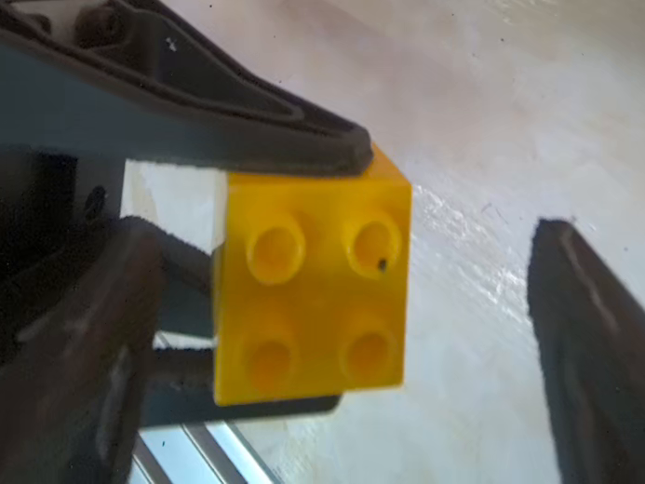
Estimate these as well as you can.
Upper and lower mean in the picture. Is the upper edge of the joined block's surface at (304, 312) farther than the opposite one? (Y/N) N
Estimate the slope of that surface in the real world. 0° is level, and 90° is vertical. 42 degrees.
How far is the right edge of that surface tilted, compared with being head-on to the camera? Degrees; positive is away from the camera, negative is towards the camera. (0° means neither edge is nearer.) 8
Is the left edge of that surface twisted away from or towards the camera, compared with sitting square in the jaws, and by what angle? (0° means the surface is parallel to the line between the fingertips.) 10 degrees towards.
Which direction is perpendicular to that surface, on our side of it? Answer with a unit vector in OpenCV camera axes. (0.14, 0.40, -0.91)
